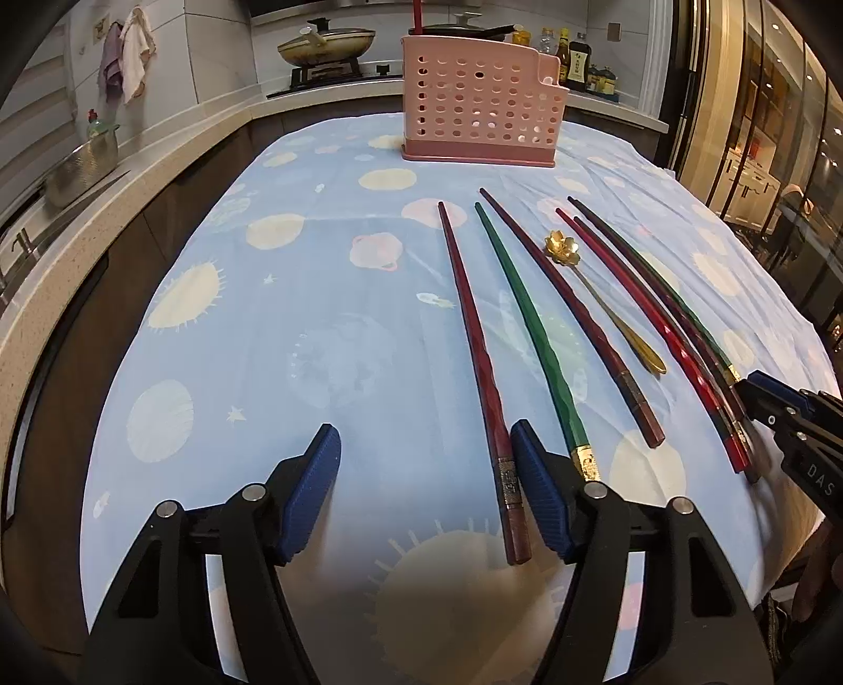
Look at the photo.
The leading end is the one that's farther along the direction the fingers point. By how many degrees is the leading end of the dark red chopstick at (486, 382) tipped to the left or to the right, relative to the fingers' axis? 6° left
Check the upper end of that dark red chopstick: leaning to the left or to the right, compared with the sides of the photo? Left
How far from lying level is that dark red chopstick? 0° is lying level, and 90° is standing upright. 0°
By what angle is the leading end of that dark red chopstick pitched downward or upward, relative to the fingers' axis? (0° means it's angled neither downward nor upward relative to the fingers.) 35° up
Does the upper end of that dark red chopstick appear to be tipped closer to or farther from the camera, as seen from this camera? Farther
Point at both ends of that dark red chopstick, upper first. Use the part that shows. (439, 202) and (520, 564)
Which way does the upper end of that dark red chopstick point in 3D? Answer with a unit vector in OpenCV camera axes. [-0.08, -0.77, 0.63]
